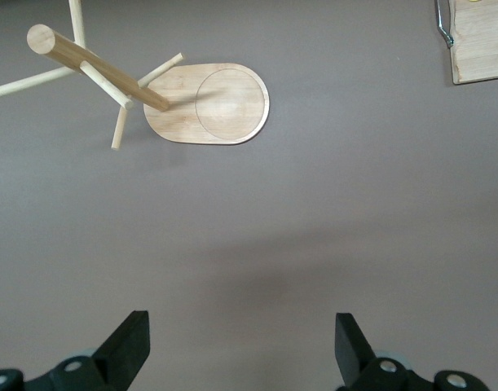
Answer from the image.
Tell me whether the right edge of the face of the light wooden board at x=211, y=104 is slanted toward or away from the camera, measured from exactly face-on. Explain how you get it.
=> Normal (right, down, forward): (-0.11, 0.14, -0.98)
Result: Toward
